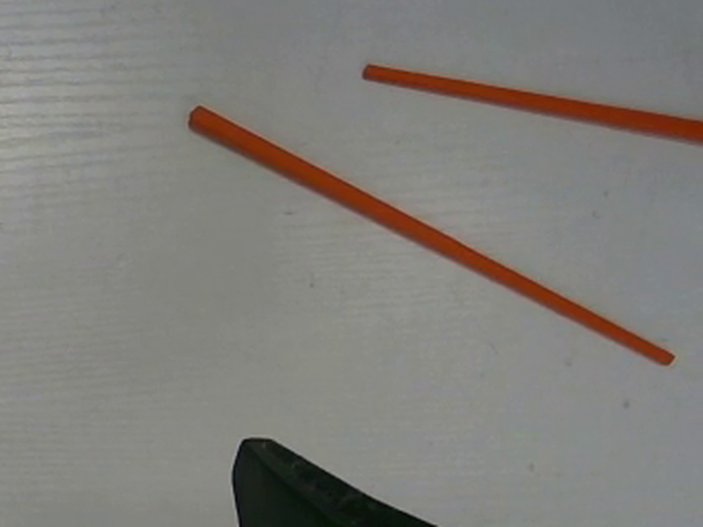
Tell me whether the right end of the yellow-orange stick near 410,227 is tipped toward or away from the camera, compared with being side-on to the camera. Away
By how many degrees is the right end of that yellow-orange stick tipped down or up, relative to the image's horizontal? 27° down
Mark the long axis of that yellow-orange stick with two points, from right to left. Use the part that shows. 671,362 and 190,114
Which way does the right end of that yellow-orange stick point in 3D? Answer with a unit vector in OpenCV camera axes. x=0.84, y=0.47, z=0.26
